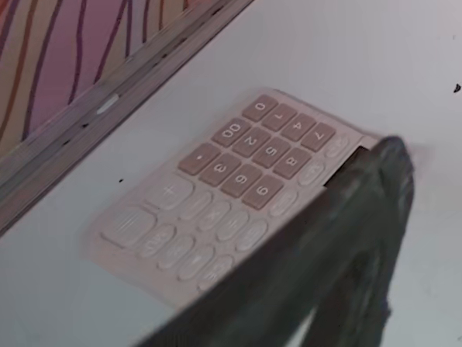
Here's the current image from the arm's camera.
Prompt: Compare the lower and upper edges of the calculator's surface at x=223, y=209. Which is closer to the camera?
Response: lower

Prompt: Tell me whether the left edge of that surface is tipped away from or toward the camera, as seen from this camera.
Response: away

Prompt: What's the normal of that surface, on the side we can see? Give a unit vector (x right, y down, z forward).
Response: x=-0.17, y=-0.59, z=-0.79

